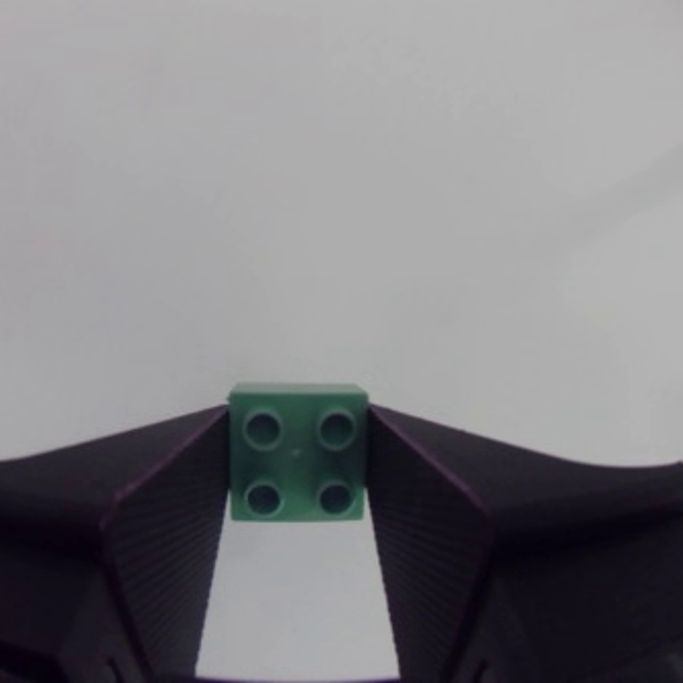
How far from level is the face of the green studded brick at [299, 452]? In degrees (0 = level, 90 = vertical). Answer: 10°.
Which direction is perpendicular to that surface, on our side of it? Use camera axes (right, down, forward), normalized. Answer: [0.12, 0.06, -0.99]
